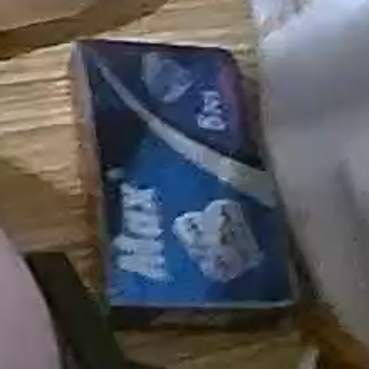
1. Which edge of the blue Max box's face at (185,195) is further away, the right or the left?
Right.
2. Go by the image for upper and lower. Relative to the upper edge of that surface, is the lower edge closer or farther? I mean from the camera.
Closer.
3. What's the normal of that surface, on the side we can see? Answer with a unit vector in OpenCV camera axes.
[0.31, -0.58, -0.76]
